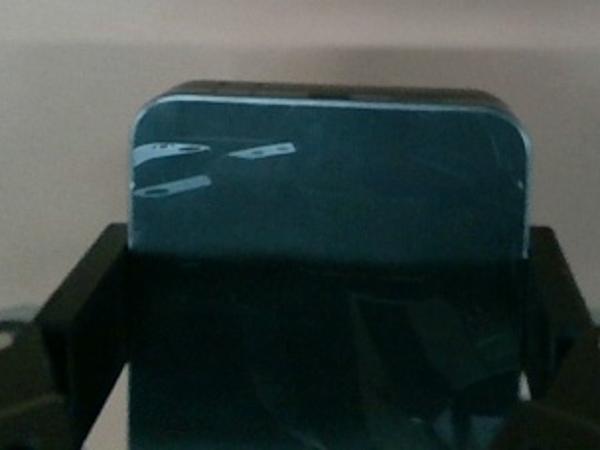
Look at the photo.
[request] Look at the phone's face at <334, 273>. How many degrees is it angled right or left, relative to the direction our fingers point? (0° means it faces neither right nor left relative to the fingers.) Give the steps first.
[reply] Normal (right, down, forward): [-0.14, 0.32, -0.94]
Fingers: [0.09, -0.41, 0.91]
Result: 2° left
